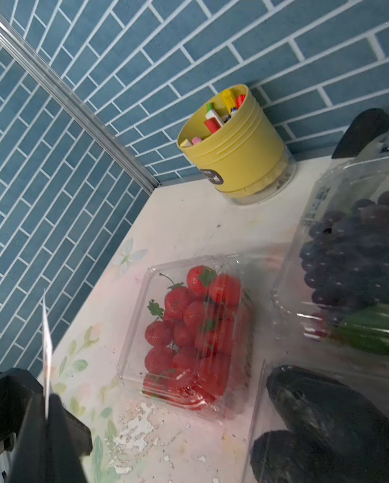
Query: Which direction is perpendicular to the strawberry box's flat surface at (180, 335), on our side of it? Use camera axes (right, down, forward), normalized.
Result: x=-0.56, y=-0.54, z=-0.62
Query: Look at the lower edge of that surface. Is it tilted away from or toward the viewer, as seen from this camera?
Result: toward the viewer
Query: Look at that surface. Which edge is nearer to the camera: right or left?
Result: the right edge
